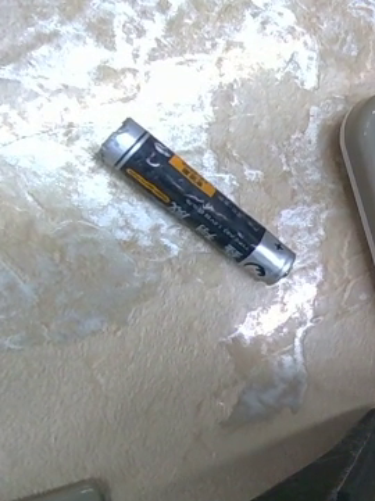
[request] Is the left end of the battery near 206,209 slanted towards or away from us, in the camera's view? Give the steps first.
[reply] Ends: left 114,132; right 285,275
Axis, right to left (right, down, forward): (-0.76, -0.63, -0.16)
Result: Towards
